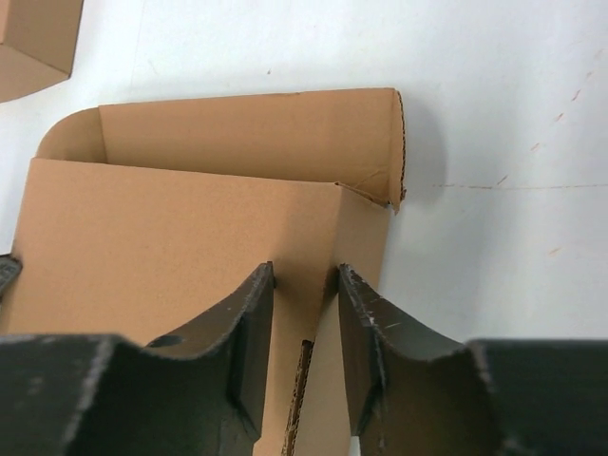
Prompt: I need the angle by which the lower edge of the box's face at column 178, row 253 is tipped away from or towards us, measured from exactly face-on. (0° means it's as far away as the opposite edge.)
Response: 6° towards us

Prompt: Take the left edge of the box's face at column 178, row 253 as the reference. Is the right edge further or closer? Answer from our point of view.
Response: closer

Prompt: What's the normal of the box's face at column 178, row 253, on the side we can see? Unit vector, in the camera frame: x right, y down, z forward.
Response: x=-0.51, y=-0.12, z=-0.85

